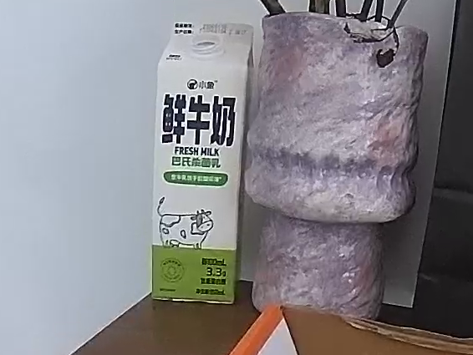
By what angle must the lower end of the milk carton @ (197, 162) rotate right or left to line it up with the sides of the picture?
Turn it 1° right
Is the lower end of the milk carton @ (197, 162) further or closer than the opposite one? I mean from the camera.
Further
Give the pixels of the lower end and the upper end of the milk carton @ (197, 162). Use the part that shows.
(197, 302) and (202, 22)
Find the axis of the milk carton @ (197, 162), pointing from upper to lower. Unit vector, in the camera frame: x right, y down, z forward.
x=-0.02, y=0.99, z=0.16
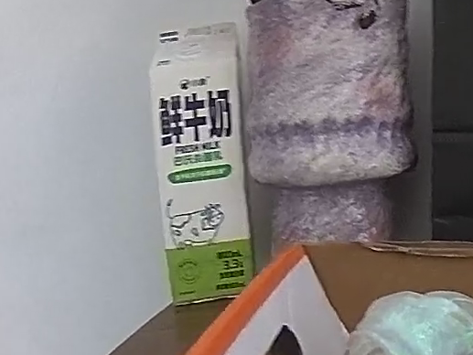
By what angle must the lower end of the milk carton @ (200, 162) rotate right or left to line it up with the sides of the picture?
Turn it 5° left
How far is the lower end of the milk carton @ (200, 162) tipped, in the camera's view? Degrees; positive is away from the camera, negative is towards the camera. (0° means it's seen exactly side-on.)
2
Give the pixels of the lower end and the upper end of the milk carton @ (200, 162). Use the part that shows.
(215, 298) and (192, 27)
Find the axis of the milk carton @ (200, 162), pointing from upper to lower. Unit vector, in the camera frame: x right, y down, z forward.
x=0.11, y=0.99, z=0.06
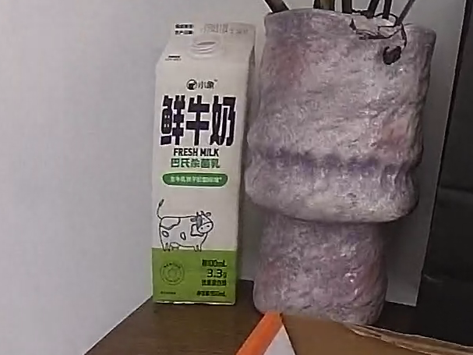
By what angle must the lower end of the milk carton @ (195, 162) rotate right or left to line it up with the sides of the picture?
Turn it 2° right
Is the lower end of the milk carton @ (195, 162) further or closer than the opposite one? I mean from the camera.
Further
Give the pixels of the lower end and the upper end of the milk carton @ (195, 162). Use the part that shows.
(195, 303) and (204, 22)
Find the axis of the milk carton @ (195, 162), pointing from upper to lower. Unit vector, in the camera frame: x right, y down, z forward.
x=-0.03, y=0.98, z=0.17
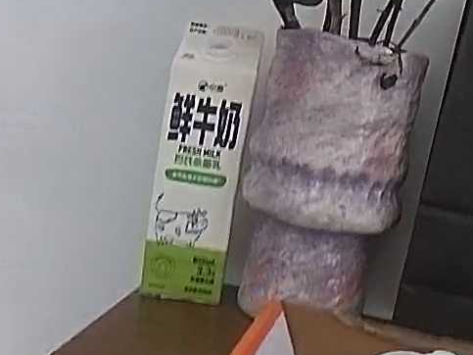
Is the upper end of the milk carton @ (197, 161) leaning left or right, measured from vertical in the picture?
Right
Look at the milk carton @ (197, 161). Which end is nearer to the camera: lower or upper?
Upper
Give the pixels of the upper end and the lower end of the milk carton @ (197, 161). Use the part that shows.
(224, 23) and (177, 301)
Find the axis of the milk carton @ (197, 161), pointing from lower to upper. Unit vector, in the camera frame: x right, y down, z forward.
x=0.16, y=-0.97, z=-0.16
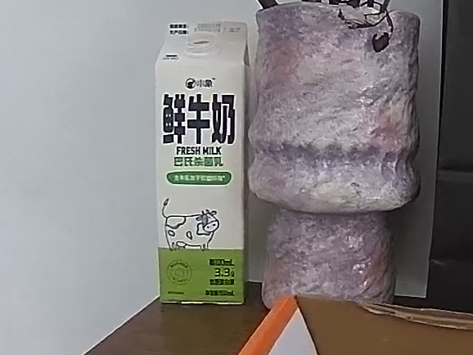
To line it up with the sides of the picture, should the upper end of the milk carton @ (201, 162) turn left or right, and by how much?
Turn it 1° right
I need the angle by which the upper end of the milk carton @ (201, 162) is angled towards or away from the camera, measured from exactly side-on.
7° towards
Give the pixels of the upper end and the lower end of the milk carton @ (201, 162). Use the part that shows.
(201, 22) and (205, 303)
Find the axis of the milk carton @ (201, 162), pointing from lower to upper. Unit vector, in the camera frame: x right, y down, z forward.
x=-0.01, y=-0.99, z=-0.14
